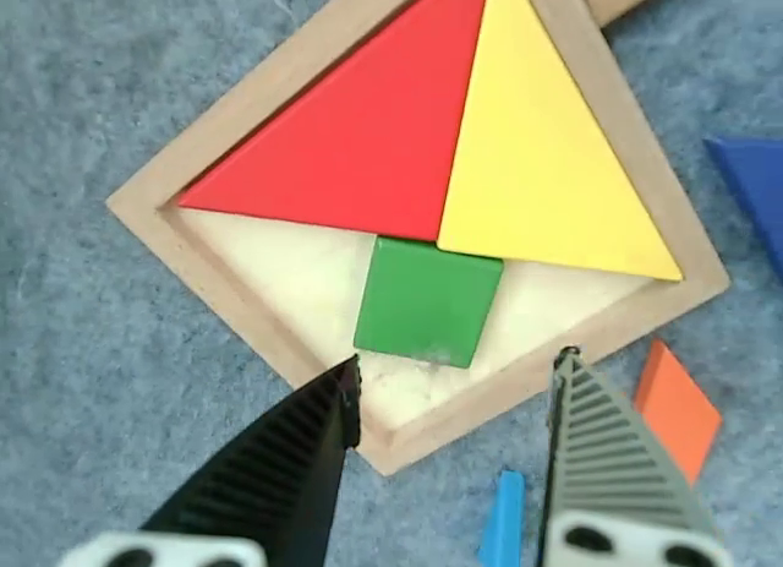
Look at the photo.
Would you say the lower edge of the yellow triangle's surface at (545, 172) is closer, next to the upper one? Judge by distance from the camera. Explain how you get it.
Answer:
Normal (right, down, forward): (-0.01, 0.44, -0.90)
Result: no
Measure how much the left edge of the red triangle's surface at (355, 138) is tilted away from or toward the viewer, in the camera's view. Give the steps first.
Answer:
Normal (right, down, forward): (-0.02, 0.45, -0.89)
Result: 4 degrees away
